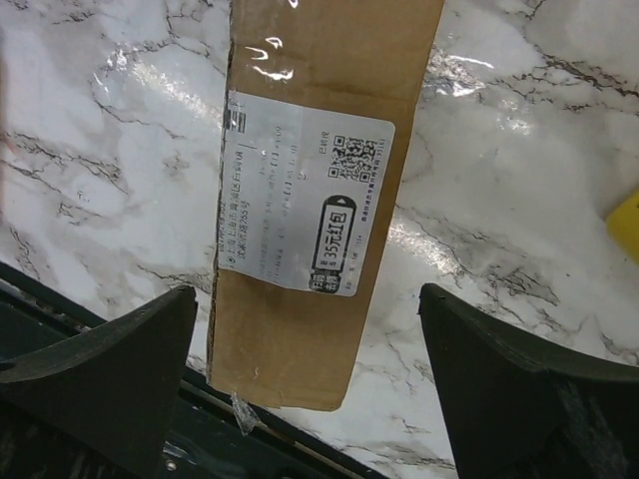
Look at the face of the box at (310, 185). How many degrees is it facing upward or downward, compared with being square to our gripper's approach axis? Upward by 25 degrees.
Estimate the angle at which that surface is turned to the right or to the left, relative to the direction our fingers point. To the left by 4 degrees.
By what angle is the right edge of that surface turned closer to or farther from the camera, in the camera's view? Closer to the camera by 6 degrees.
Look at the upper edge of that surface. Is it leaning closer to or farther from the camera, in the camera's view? Closer to the camera.
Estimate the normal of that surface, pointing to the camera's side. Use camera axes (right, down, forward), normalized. x=-0.07, y=0.42, z=-0.91
